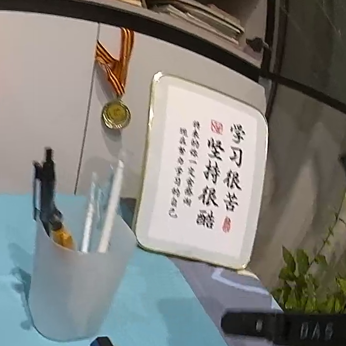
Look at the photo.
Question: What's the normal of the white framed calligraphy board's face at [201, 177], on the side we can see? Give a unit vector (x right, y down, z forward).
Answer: x=0.36, y=-0.08, z=-0.93

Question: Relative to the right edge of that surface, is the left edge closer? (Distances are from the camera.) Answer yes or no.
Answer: yes

